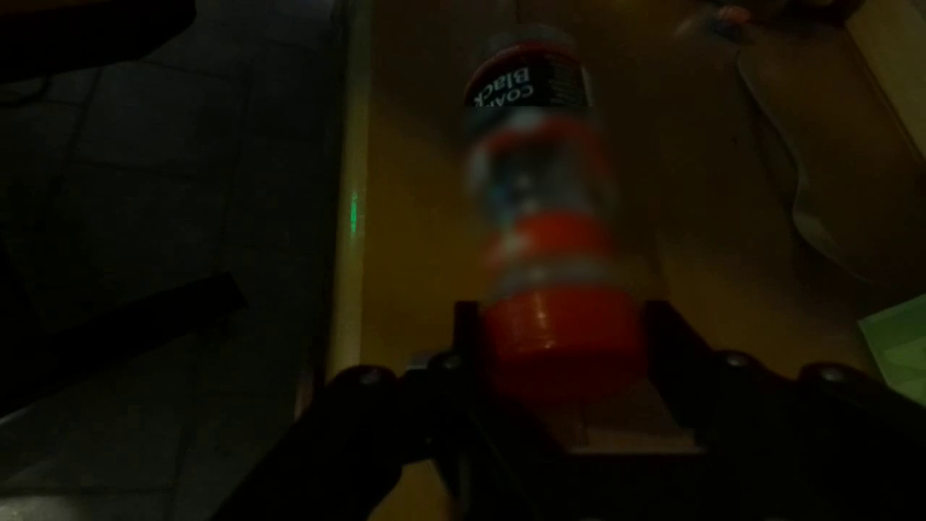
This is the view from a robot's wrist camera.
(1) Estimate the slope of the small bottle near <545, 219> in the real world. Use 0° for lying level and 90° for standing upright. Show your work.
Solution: Ends: upper <518, 27>; lower <571, 402>
Axis, lower to upper (right, down, forward): (-0.04, -0.87, 0.50)
Up: (0.35, -0.44, -0.83)
Result: 2 degrees.
